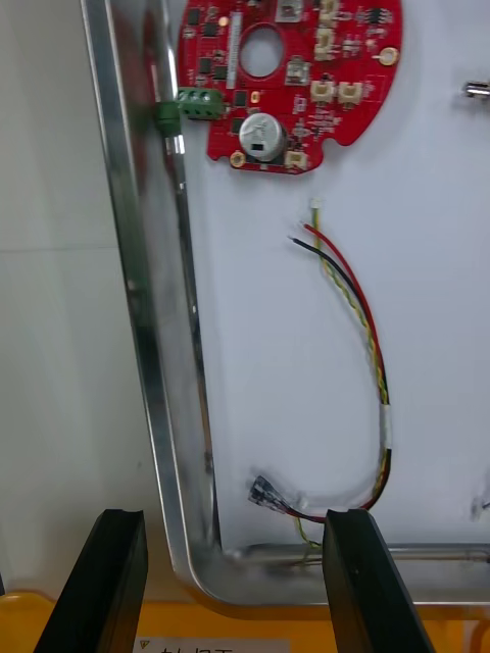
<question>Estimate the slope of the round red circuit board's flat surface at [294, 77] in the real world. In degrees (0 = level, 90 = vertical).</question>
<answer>9 degrees</answer>
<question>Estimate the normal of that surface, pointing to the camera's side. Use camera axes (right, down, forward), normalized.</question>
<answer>(-0.23, 0.24, -0.94)</answer>
